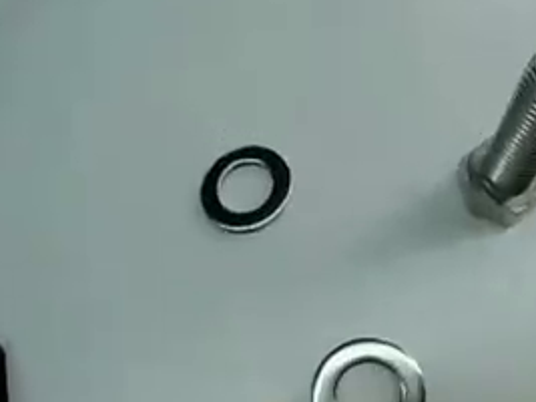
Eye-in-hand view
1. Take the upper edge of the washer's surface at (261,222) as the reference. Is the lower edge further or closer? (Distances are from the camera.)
Closer.
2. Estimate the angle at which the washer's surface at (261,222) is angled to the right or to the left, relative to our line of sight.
Left by 13 degrees.
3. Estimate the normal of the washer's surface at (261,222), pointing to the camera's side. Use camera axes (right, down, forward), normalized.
[-0.19, -0.44, -0.87]
